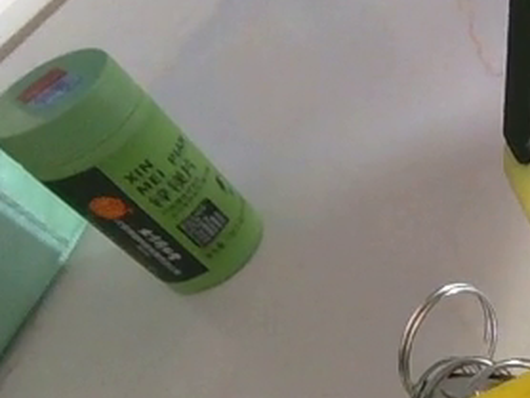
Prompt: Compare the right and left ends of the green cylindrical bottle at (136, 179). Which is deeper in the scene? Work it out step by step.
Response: Ends: right (234, 273); left (28, 73)
Axis, left to right (right, down, forward): (0.54, 0.66, 0.53)
Result: Right.

